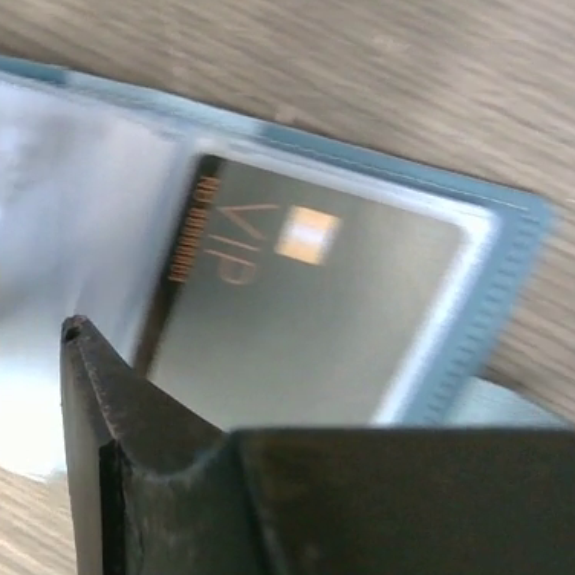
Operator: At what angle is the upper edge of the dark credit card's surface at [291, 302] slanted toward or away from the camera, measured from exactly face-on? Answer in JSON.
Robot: {"direction": "toward", "degrees": 23}
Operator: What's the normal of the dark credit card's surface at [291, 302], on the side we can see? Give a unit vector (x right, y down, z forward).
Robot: (0.06, 0.38, -0.92)
